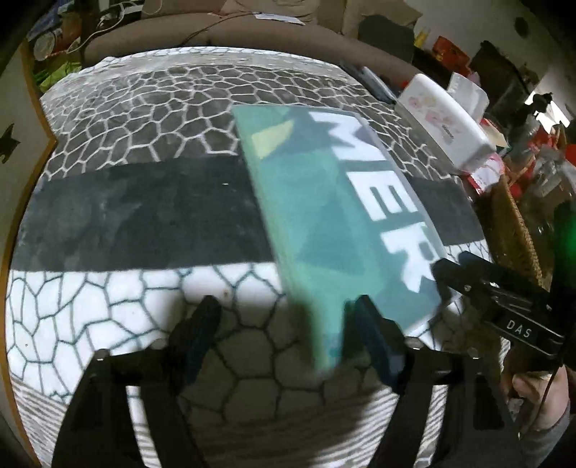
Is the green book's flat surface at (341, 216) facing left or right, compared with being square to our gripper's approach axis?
right
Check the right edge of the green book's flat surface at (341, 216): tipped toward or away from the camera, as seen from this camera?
away from the camera
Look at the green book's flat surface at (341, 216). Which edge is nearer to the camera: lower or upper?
the lower edge
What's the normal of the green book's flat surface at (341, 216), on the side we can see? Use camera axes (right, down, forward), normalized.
x=0.22, y=-0.47, z=-0.85
